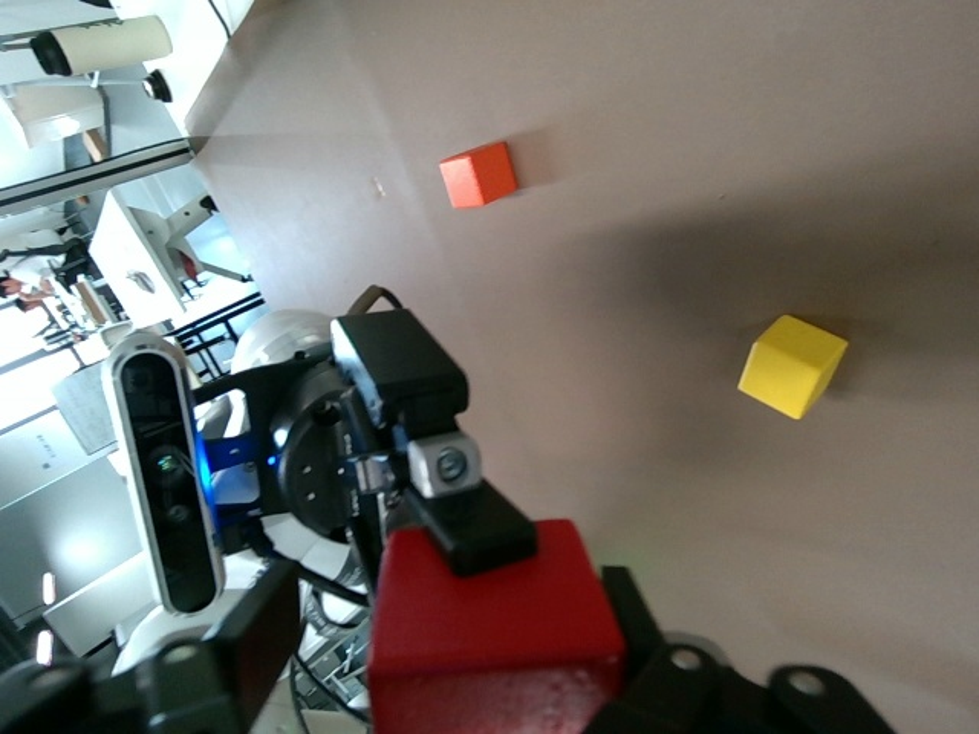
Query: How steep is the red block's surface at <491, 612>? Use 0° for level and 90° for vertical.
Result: 76°
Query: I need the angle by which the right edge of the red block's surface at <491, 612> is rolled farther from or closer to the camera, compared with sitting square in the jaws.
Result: 4° closer to the camera
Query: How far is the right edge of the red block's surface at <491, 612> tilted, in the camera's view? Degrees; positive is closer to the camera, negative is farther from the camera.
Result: 7
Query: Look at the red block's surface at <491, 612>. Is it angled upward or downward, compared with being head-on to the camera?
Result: upward
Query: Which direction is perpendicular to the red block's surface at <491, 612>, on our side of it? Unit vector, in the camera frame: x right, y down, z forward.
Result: x=-0.08, y=-0.95, z=-0.30
